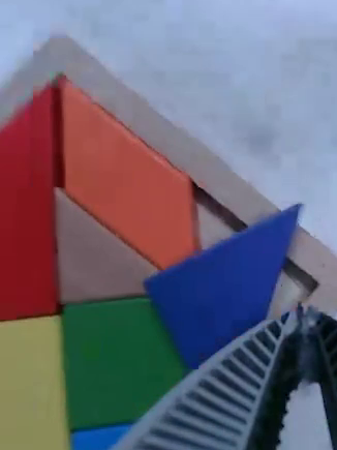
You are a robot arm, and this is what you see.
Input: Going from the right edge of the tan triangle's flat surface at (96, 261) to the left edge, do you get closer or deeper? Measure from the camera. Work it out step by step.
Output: Normal (right, down, forward): (-0.28, -0.09, -0.96)
Result: deeper
